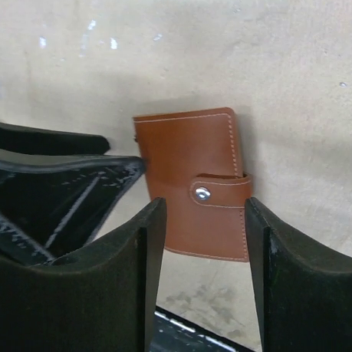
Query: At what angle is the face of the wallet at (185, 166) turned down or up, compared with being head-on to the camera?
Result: down by 20 degrees
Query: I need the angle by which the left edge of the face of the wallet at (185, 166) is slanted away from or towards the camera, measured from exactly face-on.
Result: away from the camera by 30 degrees
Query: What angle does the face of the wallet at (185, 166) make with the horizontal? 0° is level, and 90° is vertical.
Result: 1 degree
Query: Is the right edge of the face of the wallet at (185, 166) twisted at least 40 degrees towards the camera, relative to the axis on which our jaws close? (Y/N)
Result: N
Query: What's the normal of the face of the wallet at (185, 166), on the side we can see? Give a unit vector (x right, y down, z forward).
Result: [-0.50, 0.33, -0.80]
